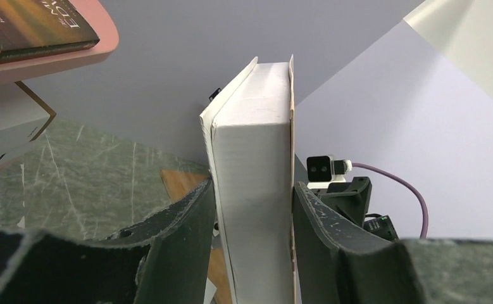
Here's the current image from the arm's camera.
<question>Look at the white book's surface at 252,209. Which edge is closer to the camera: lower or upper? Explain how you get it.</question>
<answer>Normal (right, down, forward): (-0.08, 0.43, -0.90)
Result: upper</answer>
